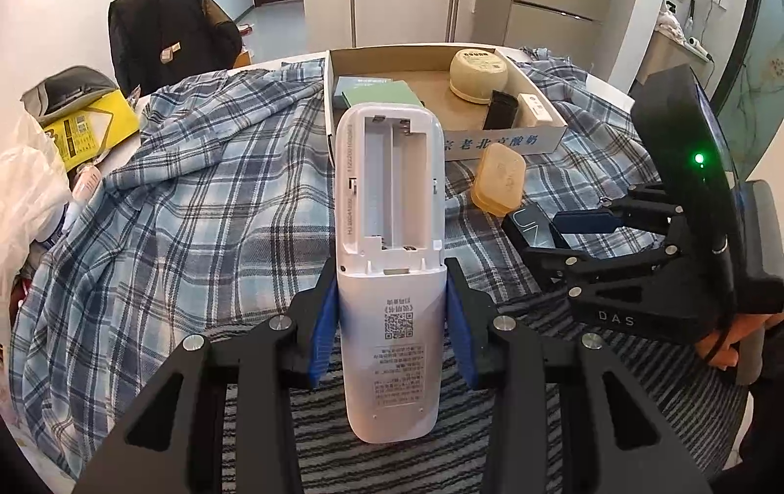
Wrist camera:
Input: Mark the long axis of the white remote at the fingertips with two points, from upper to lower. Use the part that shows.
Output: column 390, row 102 and column 394, row 444
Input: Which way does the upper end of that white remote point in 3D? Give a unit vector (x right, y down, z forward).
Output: x=-0.01, y=-1.00, z=0.00
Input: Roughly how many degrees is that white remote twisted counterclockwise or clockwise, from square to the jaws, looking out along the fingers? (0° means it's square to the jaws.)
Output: CCW by 1°
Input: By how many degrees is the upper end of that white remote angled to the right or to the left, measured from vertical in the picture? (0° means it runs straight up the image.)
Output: Left by 1°
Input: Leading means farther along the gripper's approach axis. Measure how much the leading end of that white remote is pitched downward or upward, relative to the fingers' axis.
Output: Up by 63°
